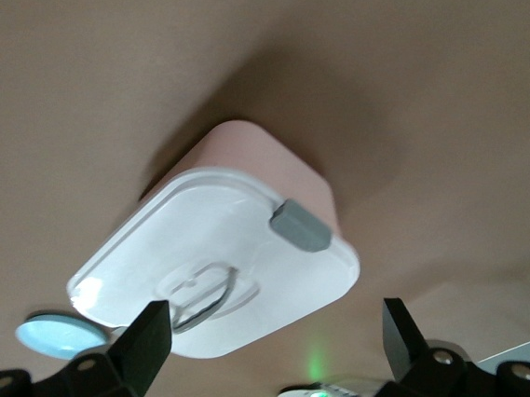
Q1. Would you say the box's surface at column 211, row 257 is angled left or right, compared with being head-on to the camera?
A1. left

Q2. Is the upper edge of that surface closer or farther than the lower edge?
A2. closer

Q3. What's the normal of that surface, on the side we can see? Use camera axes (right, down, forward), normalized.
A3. x=-0.10, y=0.68, z=-0.73

